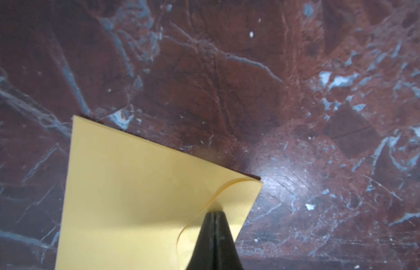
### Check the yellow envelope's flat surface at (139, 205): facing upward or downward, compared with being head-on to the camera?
Down

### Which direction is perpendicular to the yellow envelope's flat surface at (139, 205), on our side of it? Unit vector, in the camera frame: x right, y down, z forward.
(-0.03, 0.27, -0.96)

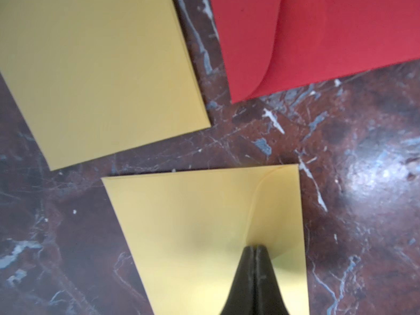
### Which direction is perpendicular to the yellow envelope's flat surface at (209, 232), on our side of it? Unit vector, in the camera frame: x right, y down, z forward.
(-0.42, 0.30, -0.85)

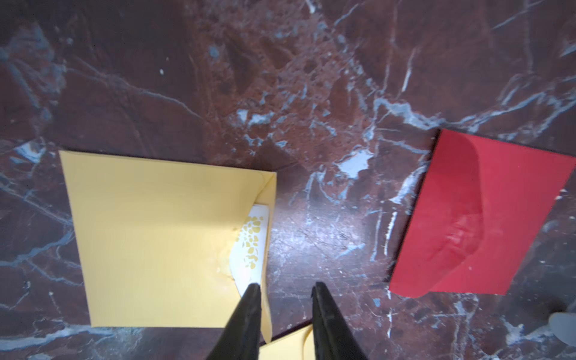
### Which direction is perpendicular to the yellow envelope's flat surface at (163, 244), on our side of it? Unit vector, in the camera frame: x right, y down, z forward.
(0.12, 0.29, -0.95)

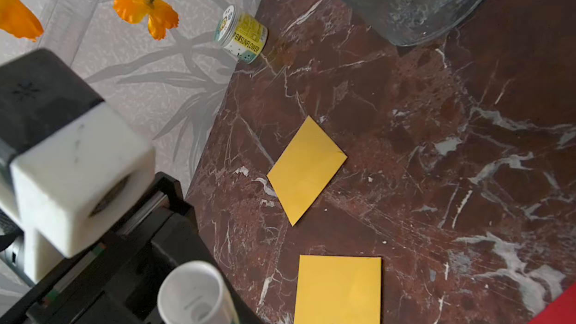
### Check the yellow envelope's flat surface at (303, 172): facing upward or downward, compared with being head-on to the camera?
Up

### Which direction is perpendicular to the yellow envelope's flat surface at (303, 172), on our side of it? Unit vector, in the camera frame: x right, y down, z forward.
(-0.73, -0.34, -0.59)

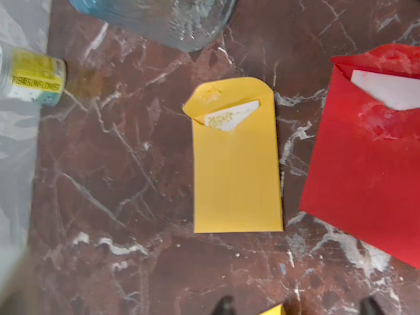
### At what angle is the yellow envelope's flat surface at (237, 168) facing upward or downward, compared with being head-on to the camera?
1 degree up

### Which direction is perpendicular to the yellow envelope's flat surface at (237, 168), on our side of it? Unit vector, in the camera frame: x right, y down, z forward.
(-0.76, -0.03, -0.65)

